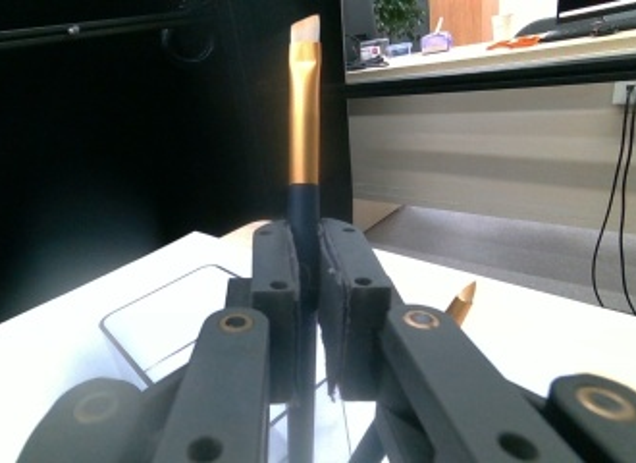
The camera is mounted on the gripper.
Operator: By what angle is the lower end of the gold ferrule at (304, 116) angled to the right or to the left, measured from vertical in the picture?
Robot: 1 degree left.
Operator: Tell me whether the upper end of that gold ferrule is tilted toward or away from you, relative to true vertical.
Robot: Away.
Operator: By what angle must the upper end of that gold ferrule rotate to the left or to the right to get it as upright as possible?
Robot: Turn it 8 degrees left.
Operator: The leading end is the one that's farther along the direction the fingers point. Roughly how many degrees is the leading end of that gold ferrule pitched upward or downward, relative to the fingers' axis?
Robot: 72 degrees up.
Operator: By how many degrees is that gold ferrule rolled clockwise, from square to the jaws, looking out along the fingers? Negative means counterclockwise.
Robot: 0
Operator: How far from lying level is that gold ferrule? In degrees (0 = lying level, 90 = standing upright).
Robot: 65 degrees.
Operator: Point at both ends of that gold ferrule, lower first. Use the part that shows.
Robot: (304, 184) and (305, 42)
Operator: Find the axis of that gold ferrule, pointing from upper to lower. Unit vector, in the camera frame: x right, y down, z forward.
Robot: [-0.01, 1.00, 0.00]
